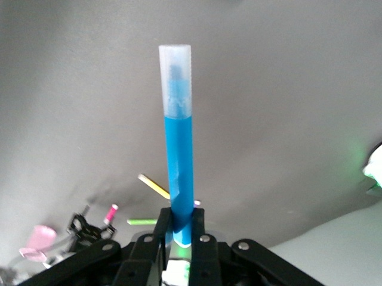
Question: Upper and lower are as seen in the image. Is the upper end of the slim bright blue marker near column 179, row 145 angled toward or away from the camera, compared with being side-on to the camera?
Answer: Toward the camera

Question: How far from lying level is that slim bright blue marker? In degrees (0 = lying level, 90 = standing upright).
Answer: 17°

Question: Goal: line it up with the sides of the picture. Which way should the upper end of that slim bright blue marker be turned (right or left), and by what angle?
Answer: Turn it right by 2°

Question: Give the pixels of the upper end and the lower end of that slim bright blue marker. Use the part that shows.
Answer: column 175, row 45 and column 183, row 246

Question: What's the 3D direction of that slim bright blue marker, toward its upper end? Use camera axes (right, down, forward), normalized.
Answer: [-0.02, -0.91, -0.42]

